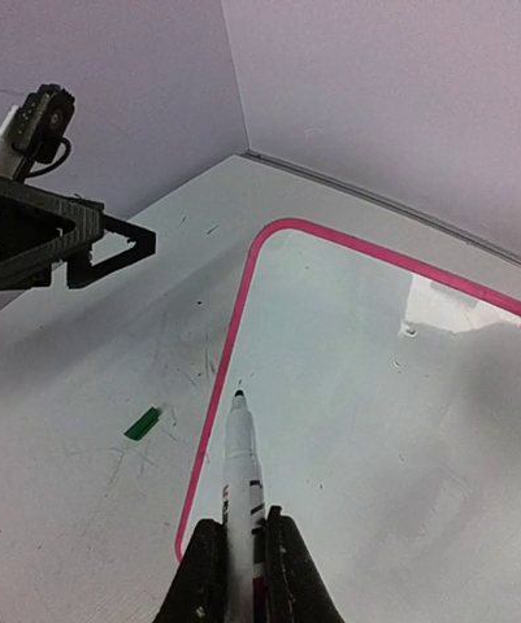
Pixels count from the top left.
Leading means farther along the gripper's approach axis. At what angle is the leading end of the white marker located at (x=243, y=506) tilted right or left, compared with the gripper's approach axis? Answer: 1 deg left
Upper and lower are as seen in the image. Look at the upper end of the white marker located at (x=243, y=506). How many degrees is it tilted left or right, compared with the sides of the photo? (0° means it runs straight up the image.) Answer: 2 deg left
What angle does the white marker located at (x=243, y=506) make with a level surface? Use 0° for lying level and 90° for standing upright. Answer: 23 deg
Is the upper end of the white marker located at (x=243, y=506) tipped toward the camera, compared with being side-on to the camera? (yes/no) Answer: No
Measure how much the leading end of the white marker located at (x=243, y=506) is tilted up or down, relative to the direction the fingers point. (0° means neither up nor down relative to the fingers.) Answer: 3 deg down
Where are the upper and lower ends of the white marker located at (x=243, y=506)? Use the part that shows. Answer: (x=239, y=390) and (x=248, y=622)
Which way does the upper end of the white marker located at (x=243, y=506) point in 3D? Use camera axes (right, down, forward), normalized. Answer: x=-0.06, y=-0.39, z=0.92
